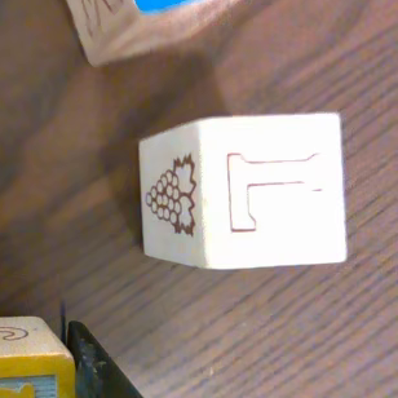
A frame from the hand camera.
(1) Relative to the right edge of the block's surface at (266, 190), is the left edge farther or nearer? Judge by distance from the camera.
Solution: Nearer
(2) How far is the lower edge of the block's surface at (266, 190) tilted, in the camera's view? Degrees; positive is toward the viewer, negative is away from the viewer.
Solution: 4
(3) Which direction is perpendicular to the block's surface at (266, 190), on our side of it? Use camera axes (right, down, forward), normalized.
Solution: [0.50, -0.04, -0.87]
